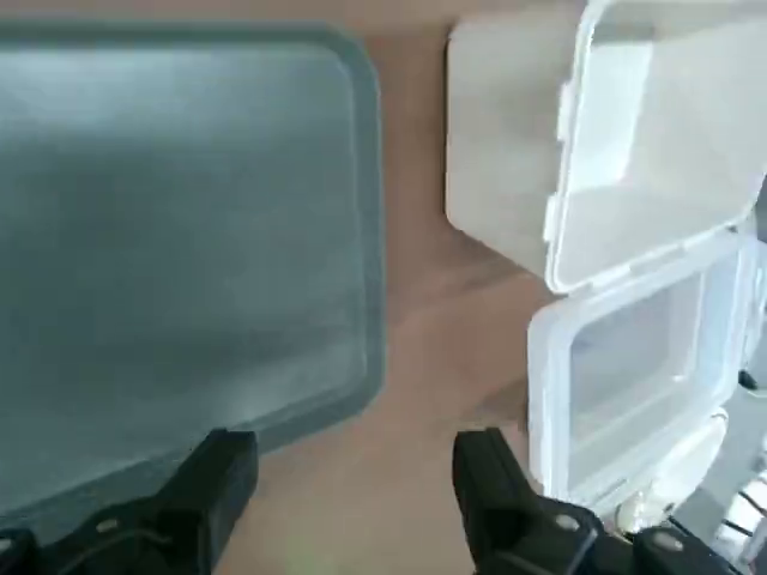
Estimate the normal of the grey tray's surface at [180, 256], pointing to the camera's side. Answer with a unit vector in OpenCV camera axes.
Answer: x=0.52, y=0.38, z=-0.77
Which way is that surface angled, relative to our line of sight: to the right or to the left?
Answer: Right.
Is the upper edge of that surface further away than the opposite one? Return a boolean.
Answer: False
